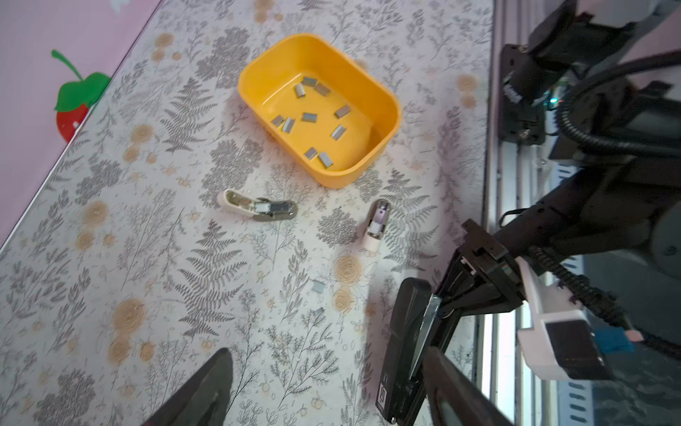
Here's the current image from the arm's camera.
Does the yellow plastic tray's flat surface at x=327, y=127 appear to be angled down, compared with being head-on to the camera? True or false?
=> False
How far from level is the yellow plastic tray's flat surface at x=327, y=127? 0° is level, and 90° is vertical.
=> 1 degree
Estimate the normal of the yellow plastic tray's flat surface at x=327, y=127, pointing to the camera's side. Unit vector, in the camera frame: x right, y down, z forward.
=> (0.01, -0.33, -0.94)
